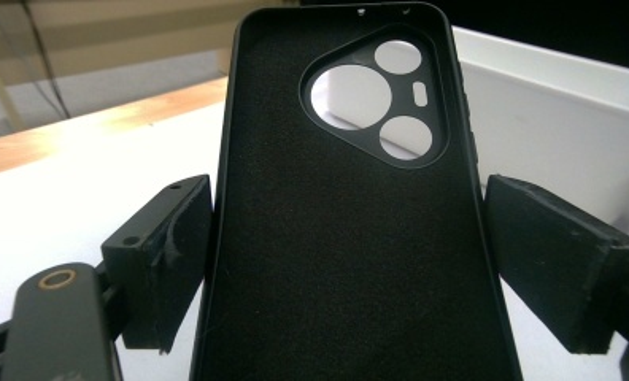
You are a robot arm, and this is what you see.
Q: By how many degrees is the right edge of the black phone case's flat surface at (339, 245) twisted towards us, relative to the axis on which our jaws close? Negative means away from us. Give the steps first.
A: Normal (right, down, forward): x=0.02, y=-0.42, z=-0.91
Line between the fingertips: x=1.00, y=0.00, z=0.01
Result: -1
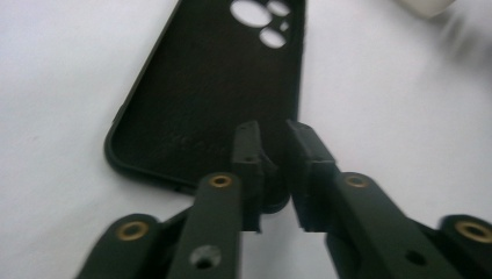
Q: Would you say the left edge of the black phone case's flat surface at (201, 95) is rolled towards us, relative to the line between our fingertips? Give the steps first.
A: Normal (right, down, forward): x=0.30, y=-0.46, z=-0.84
Line between the fingertips: x=1.00, y=0.00, z=0.00
Result: Yes
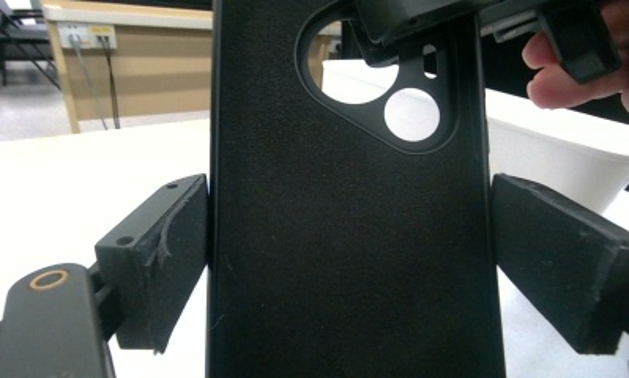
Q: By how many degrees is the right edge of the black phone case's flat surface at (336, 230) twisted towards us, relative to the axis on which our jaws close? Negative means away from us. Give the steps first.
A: Normal (right, down, forward): x=0.01, y=-0.12, z=-0.99
Line between the fingertips: x=1.00, y=0.00, z=0.01
Result: 0
